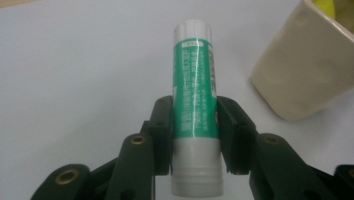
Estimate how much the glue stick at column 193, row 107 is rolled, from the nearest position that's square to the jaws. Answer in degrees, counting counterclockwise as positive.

0

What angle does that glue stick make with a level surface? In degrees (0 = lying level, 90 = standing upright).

16°

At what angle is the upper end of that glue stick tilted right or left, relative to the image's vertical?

left by 1°

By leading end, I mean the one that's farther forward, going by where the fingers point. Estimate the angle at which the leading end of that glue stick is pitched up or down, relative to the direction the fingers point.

up by 57°

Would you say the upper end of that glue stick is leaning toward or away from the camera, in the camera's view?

away

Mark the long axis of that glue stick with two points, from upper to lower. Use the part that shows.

column 191, row 20 and column 195, row 197

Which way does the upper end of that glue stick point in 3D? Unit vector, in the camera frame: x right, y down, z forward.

x=0.00, y=-0.96, z=0.27

